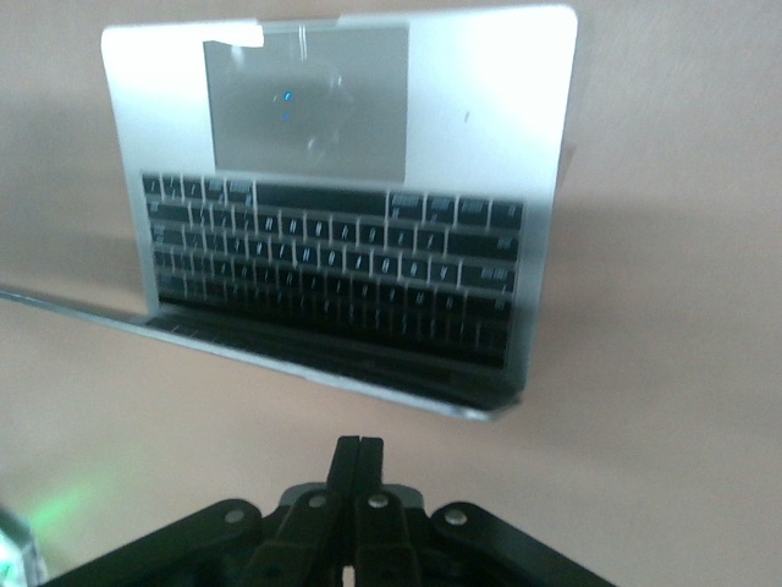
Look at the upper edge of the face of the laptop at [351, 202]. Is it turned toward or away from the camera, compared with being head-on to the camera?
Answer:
toward
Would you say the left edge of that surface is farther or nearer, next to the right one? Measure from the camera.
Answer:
farther
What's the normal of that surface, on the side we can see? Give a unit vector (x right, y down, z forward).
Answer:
(-0.35, 0.32, -0.88)
